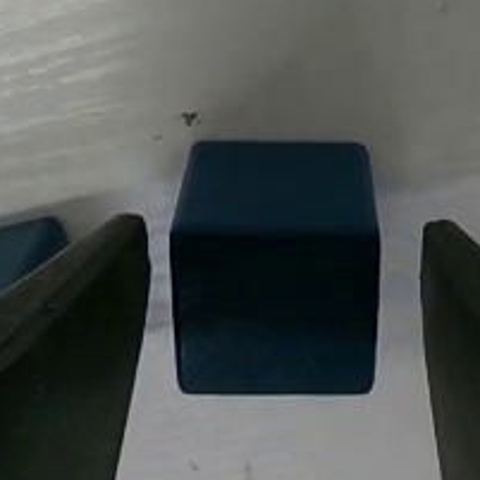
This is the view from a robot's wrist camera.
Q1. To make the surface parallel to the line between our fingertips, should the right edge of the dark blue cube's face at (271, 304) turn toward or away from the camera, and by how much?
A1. Turn it 1° toward the camera

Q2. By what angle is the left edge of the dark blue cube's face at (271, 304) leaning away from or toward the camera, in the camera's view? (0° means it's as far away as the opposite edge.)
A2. 3° away

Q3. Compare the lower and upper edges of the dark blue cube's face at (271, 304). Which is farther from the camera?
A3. Lower

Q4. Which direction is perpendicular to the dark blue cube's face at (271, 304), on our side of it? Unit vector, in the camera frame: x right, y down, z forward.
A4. (-0.07, 0.50, -0.86)

